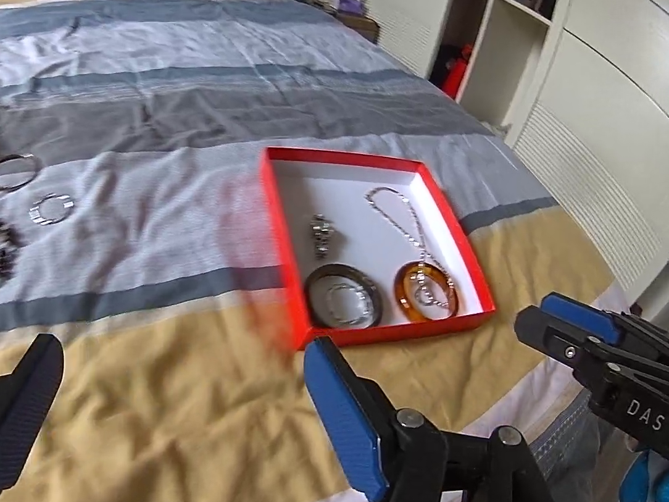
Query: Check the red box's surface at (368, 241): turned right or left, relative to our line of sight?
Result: Right
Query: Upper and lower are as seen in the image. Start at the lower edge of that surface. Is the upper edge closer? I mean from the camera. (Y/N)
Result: N
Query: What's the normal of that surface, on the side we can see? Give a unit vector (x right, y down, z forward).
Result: (0.35, -0.61, -0.71)
